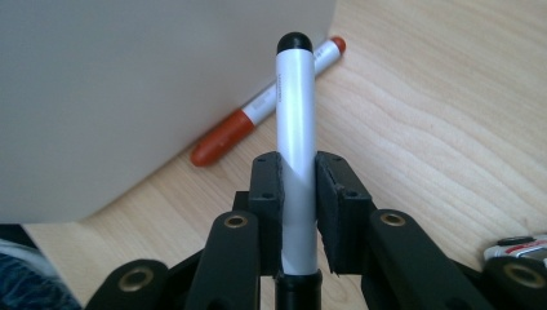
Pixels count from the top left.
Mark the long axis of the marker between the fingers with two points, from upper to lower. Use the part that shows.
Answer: (294,32) and (300,274)
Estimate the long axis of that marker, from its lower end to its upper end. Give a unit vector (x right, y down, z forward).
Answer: (-0.01, -0.99, 0.11)
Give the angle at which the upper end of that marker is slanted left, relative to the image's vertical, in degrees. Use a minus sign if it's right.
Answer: 1
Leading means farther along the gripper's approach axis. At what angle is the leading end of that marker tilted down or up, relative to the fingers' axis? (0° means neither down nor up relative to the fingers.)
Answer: Up by 66°.
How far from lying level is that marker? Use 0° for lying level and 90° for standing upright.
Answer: 9°.
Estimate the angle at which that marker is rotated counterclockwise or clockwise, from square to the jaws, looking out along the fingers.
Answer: Counterclockwise by 1°.
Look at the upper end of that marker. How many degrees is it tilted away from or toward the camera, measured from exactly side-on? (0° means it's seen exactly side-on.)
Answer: Away by 8°.
